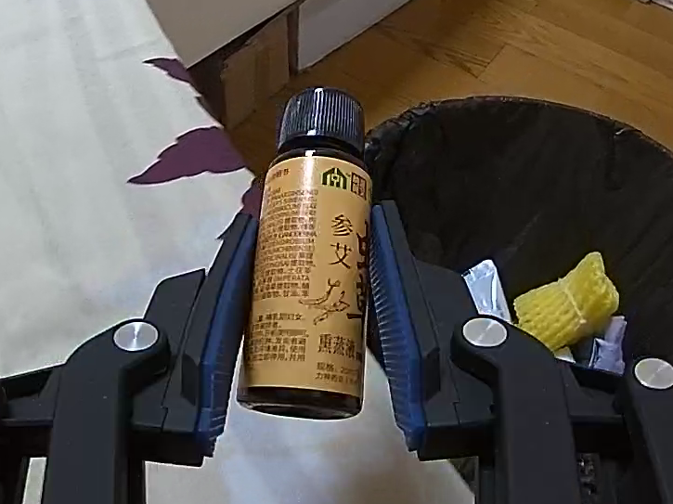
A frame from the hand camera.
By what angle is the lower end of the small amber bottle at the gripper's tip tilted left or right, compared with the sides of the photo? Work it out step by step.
Ends: lower x=298, y=416; upper x=325, y=88
Result: 5° left

